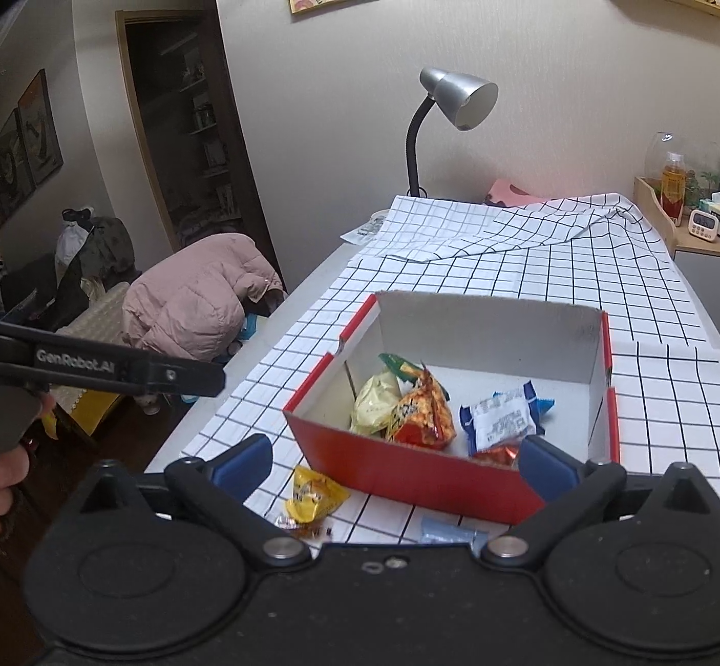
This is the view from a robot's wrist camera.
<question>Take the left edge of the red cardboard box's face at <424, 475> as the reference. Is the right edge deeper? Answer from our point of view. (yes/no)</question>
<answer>No.</answer>
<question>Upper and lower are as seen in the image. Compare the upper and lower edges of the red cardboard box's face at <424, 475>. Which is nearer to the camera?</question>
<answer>Upper.</answer>
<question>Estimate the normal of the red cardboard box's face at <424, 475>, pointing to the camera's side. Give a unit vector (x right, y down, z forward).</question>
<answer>[-0.41, 0.64, -0.65]</answer>
